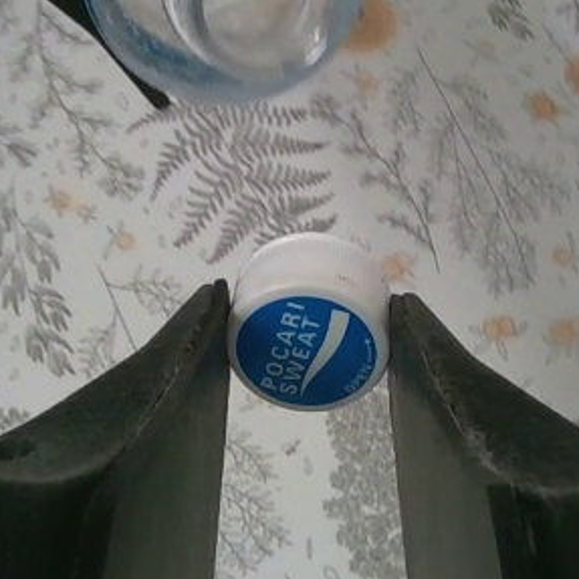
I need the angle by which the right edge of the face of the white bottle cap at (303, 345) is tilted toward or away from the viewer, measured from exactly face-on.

toward by 2°

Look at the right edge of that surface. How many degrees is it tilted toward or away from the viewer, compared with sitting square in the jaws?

0°

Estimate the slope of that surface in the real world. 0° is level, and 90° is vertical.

45°

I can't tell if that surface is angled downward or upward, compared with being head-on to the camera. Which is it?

down

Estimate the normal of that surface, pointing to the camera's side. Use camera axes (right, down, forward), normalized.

[-0.04, 0.50, -0.87]

